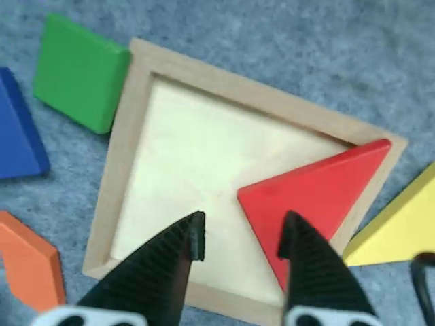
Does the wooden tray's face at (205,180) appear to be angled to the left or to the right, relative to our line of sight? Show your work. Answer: Normal (right, down, forward): x=-0.09, y=0.37, z=-0.93
Result: left
